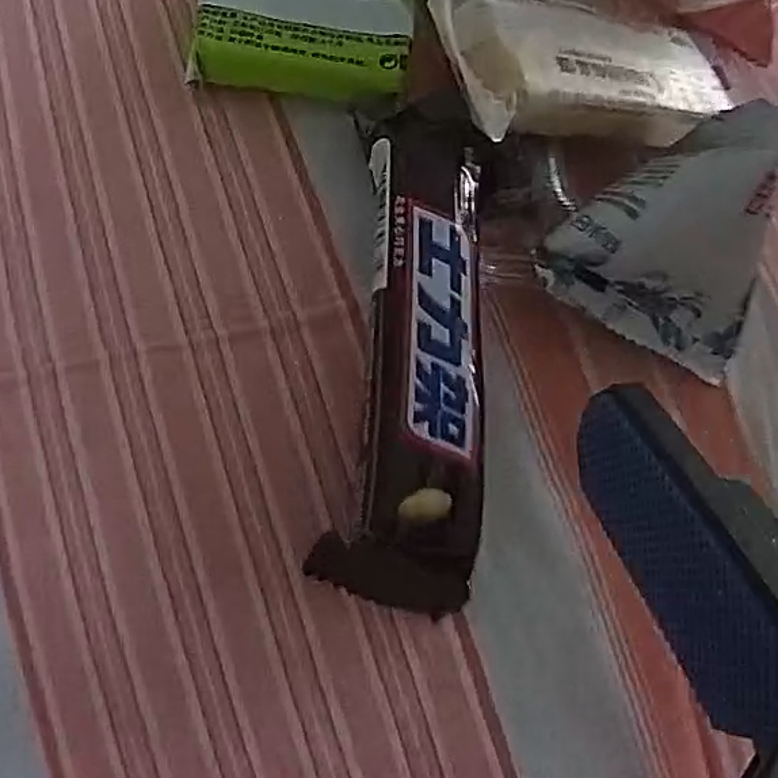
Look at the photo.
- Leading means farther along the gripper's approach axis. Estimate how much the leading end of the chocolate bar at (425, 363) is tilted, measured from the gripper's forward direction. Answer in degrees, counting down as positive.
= -46
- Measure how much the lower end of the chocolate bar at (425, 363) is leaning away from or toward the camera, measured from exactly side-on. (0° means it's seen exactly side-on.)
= toward the camera by 16 deg
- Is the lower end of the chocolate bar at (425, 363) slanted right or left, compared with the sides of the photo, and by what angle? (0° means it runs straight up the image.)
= left by 2 deg
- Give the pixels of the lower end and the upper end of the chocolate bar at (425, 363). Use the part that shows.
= (408, 614) and (428, 110)
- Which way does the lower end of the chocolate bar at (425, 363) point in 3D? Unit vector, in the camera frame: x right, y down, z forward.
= [-0.05, 0.97, -0.23]
